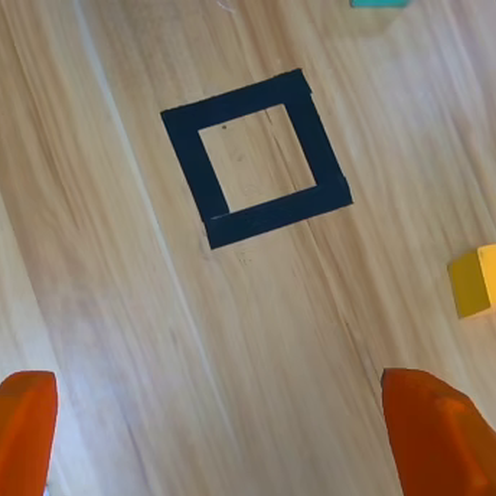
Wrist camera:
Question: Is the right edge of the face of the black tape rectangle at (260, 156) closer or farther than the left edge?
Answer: Farther.

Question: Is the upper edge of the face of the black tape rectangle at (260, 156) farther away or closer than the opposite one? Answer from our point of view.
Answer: Farther away.

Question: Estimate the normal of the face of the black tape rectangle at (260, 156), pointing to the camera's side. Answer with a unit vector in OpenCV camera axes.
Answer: (0.12, -0.27, -0.95)

